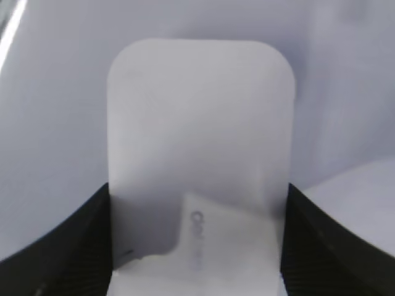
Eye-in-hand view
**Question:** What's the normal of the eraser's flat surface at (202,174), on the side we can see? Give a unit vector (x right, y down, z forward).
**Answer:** (0.01, 0.20, -0.98)

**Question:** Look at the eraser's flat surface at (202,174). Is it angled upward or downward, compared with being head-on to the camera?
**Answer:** down

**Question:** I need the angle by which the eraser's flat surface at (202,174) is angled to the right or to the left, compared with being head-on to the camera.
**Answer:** right by 2 degrees

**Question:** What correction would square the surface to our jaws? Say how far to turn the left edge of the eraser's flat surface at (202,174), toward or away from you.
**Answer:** turn it toward me by 1 degree

